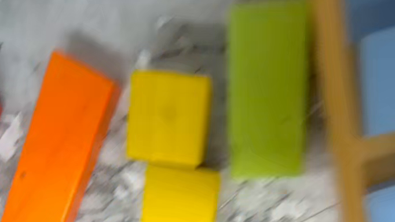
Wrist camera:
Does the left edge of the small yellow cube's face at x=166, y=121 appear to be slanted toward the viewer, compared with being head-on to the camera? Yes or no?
no
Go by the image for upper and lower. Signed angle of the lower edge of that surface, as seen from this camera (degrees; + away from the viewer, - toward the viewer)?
-3
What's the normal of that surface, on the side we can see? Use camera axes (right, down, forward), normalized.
[-0.09, -0.08, -0.99]
